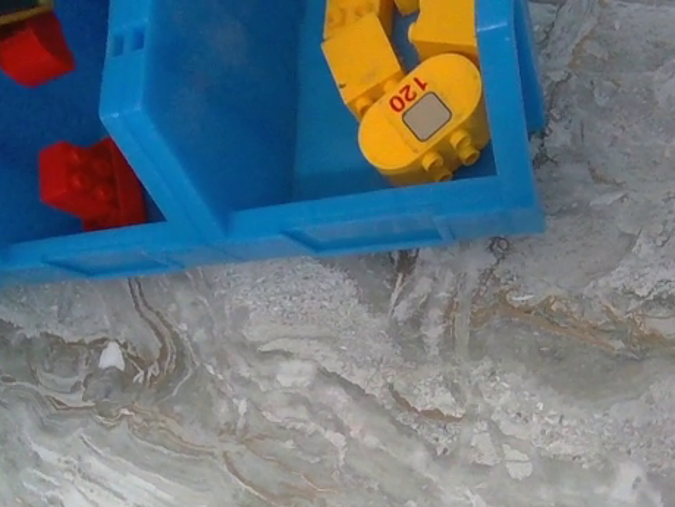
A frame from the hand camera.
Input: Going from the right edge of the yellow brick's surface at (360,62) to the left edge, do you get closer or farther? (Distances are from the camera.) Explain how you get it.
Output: Normal (right, down, forward): x=-0.42, y=-0.29, z=-0.86
Result: farther
